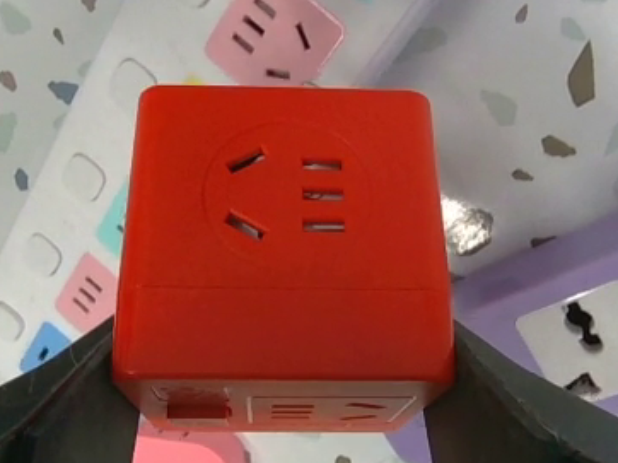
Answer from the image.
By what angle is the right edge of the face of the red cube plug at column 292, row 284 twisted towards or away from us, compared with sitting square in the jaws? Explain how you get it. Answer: Normal (right, down, forward): [0.08, -0.44, -0.89]
Line between the fingertips: [1.00, 0.00, 0.03]
Result: Away from us by 3 degrees.
